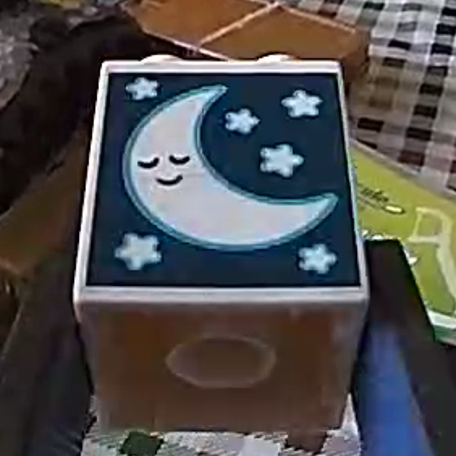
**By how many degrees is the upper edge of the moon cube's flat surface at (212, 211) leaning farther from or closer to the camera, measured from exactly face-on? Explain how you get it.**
Normal (right, down, forward): [-0.01, -0.61, -0.80]
Result: 38 deg farther from the camera

